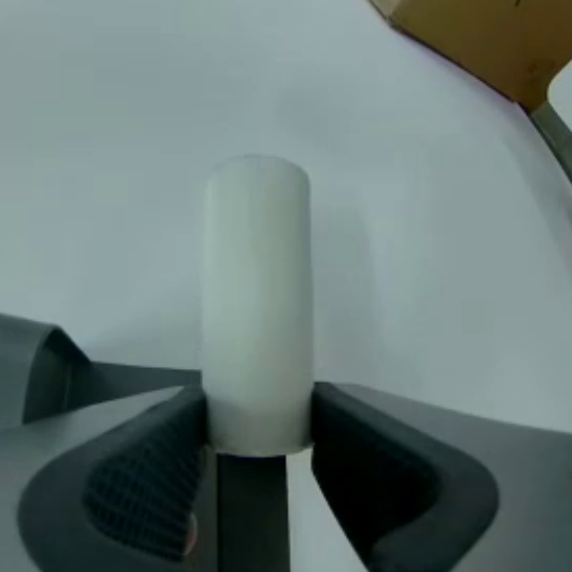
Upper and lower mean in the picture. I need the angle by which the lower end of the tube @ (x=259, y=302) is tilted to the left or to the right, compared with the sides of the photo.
0 degrees
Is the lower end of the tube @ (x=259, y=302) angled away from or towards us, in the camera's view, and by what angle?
towards by 6 degrees
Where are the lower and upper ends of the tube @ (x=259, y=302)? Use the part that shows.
(x=260, y=456) and (x=257, y=157)
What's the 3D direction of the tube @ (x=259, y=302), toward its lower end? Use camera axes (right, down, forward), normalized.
x=0.03, y=0.99, z=-0.14
